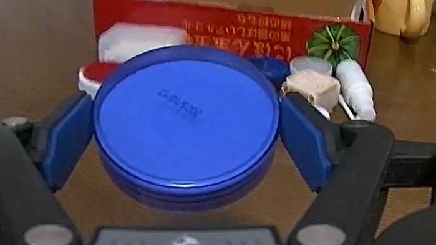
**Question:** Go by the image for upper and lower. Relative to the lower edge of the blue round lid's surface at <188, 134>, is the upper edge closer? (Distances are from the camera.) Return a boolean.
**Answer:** false

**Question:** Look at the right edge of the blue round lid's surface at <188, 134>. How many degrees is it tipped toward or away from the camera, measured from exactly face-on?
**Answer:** toward the camera by 4 degrees

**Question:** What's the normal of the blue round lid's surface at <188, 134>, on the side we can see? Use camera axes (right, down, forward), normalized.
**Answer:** x=-0.01, y=-0.63, z=-0.77

